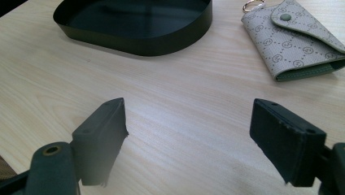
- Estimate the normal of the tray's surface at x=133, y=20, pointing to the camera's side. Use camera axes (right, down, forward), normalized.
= x=-0.22, y=-0.55, z=-0.81
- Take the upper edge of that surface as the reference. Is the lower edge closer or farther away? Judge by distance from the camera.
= Closer
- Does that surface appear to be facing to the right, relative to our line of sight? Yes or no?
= No
